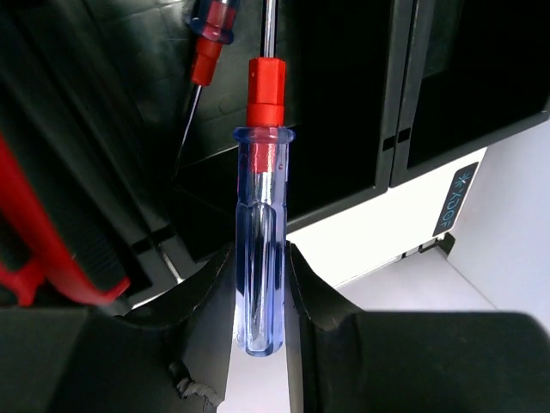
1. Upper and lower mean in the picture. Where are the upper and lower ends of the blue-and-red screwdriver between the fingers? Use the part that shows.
270,0 and 255,355
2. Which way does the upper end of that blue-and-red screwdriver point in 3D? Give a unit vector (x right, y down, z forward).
[0.05, -0.98, -0.17]
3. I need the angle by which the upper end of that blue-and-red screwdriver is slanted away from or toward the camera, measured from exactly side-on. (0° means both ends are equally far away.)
8° toward
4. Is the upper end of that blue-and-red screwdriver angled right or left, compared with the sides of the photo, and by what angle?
3° right
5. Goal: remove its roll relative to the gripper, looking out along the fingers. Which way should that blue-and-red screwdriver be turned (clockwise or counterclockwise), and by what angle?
Turn it 3° counterclockwise
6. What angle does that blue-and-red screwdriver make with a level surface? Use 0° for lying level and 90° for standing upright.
29°
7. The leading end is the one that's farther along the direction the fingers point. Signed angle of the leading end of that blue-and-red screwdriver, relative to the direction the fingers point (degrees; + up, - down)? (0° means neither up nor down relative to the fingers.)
50
